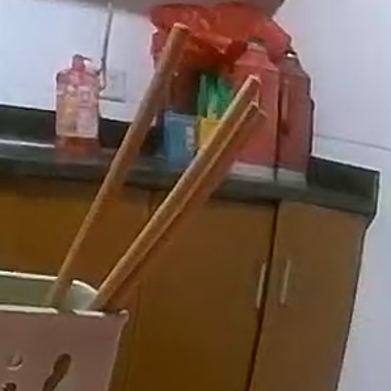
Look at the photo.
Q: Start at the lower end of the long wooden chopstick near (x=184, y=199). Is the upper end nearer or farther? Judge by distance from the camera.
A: Nearer
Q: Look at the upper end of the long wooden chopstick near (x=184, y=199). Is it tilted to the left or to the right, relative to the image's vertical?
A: Right
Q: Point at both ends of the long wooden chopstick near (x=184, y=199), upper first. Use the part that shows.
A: (x=265, y=88) and (x=98, y=308)
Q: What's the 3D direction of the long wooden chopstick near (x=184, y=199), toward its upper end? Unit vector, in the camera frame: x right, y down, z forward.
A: x=0.63, y=-0.76, z=-0.15
